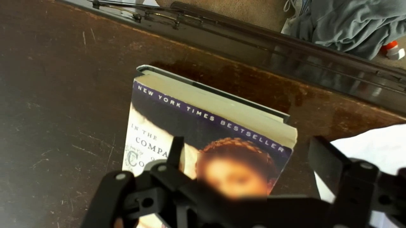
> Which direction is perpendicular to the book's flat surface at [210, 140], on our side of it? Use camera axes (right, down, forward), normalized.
[-0.37, 0.31, -0.87]
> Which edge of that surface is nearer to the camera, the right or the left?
The right edge
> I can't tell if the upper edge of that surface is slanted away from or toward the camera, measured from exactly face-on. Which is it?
Toward the camera
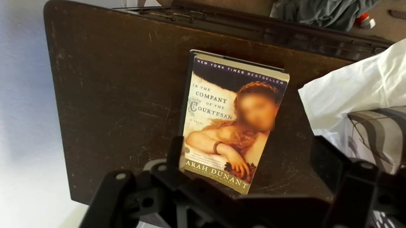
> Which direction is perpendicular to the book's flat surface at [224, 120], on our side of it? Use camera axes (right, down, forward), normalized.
[-0.26, 0.46, -0.85]
